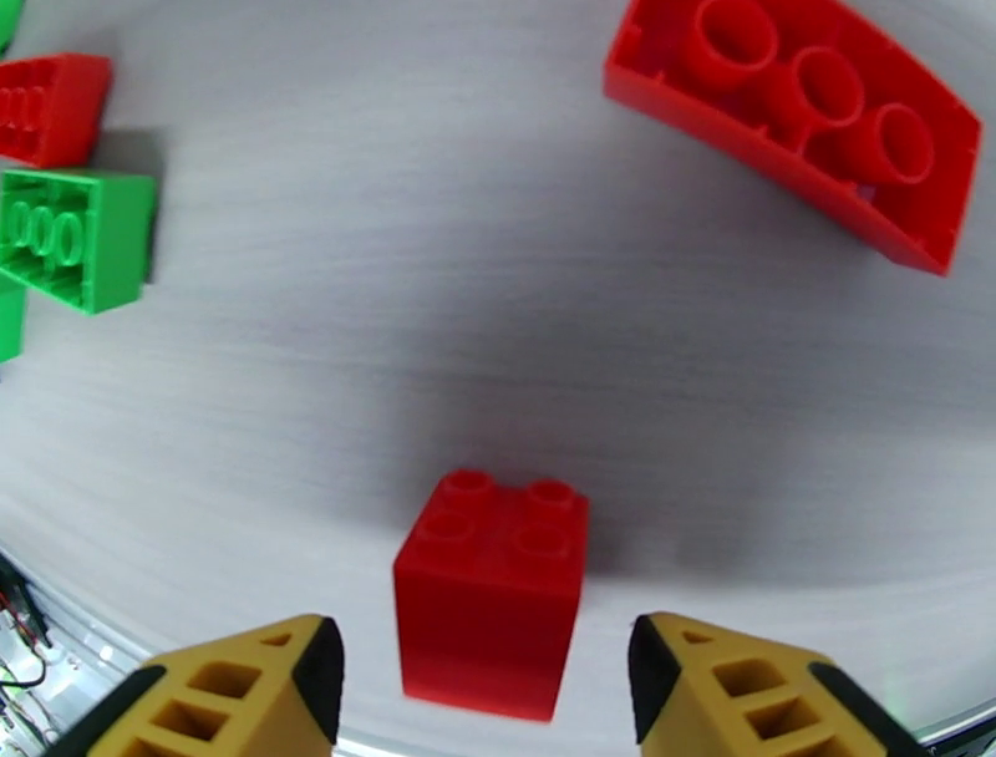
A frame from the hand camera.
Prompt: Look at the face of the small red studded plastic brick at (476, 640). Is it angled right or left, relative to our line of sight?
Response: left

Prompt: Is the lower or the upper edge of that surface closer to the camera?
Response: upper

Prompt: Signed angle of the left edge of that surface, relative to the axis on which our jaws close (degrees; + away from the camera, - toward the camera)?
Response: 10

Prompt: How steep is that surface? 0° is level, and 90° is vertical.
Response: 2 degrees

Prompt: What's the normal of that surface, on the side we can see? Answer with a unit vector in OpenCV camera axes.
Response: (-0.18, 0.33, -0.93)

